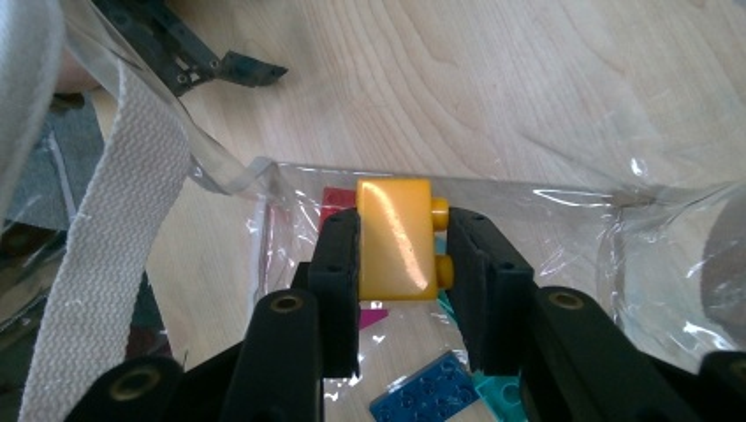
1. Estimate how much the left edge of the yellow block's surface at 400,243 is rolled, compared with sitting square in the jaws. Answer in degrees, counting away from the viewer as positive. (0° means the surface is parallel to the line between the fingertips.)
6
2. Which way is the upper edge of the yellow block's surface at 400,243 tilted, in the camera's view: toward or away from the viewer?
away from the viewer
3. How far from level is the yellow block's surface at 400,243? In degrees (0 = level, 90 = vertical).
11°
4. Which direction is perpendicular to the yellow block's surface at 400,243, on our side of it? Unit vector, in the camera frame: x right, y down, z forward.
x=-0.09, y=-0.25, z=-0.96
